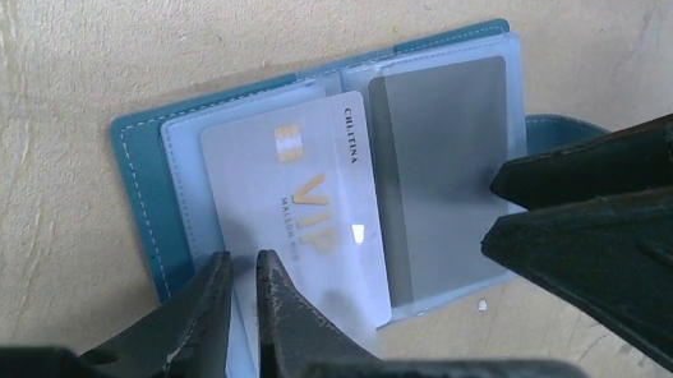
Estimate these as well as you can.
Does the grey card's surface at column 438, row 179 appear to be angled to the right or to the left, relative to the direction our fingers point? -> Right.
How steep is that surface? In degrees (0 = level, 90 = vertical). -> 6°.
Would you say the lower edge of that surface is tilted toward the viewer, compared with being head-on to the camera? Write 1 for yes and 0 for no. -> 0
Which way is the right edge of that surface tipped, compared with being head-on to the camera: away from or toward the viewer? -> Away.
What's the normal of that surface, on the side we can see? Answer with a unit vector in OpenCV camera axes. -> x=0.47, y=0.20, z=-0.86
